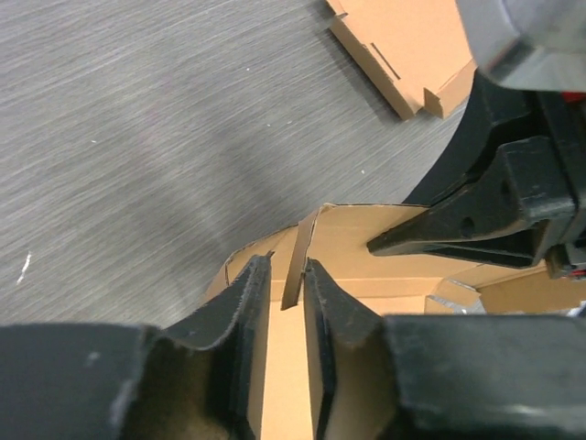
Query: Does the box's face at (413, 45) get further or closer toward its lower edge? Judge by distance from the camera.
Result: closer
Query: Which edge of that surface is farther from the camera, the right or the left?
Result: right
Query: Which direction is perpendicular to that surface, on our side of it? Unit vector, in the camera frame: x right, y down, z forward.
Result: [0.30, -0.10, -0.95]
